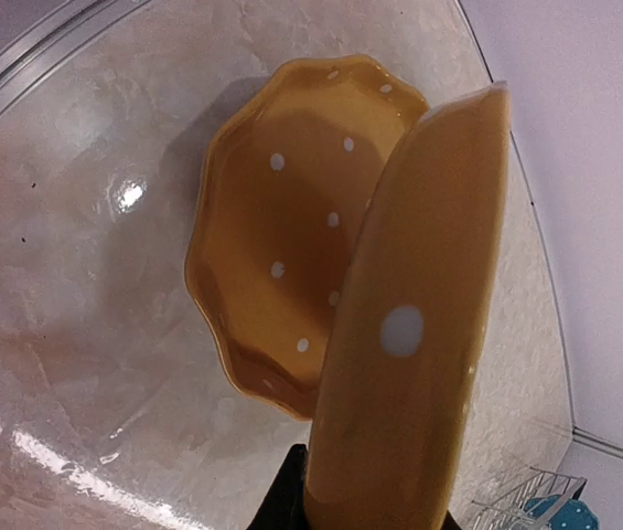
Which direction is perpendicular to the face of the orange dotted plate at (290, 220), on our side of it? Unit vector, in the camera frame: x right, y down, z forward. (0.58, 0.16, -0.80)
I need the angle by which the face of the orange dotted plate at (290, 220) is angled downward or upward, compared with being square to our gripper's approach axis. 13° upward
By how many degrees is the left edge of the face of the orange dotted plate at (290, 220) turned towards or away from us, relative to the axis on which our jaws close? 40° towards us
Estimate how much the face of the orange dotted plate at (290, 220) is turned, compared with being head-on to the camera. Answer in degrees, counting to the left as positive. -32
